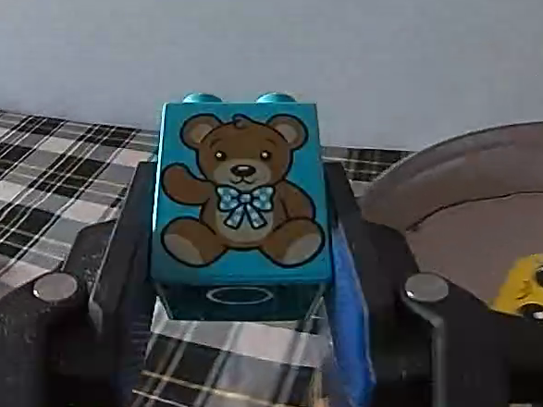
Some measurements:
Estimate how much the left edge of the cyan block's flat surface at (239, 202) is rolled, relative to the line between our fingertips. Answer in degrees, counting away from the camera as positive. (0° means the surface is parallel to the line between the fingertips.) 1
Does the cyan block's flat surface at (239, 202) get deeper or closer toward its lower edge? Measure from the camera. closer
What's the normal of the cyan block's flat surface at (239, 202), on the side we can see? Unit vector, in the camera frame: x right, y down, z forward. (0.04, -0.34, -0.94)
